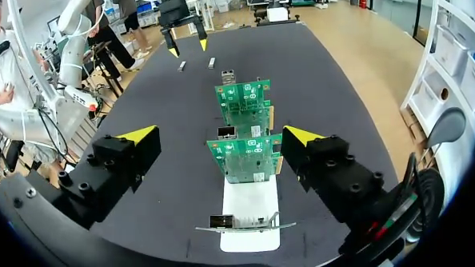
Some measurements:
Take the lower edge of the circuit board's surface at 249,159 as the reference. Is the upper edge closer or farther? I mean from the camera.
Closer
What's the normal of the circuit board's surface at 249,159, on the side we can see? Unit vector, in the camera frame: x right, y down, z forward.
[0.01, 0.82, -0.58]
